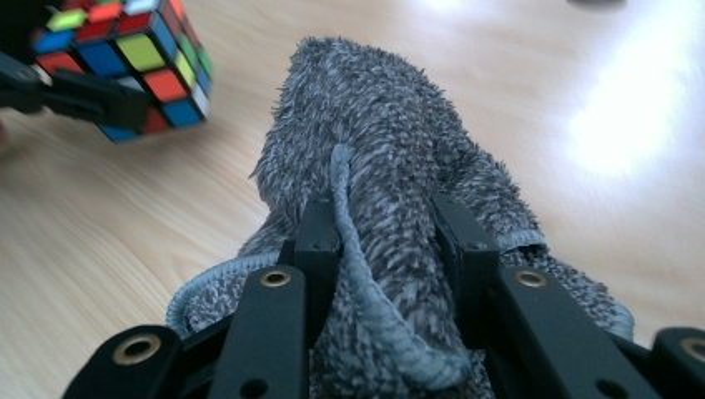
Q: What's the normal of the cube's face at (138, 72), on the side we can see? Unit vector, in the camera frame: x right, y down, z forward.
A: [0.20, 0.74, -0.65]
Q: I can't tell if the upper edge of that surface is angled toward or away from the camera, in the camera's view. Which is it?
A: Toward
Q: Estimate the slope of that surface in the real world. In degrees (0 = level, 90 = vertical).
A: 88 degrees
